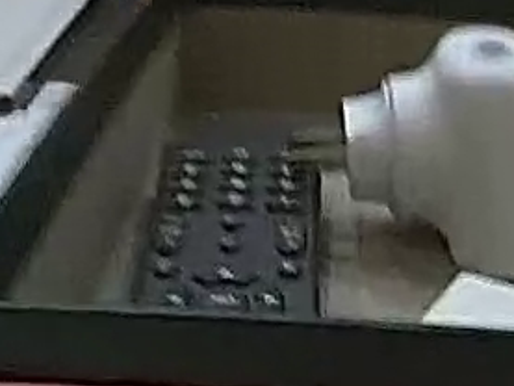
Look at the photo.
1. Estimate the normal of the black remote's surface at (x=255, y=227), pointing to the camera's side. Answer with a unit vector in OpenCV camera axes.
x=0.00, y=-0.88, z=-0.48
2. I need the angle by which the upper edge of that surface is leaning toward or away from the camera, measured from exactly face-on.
Away by 59 degrees.
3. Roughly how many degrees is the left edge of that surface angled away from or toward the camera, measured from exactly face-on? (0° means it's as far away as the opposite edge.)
Away by 1 degree.
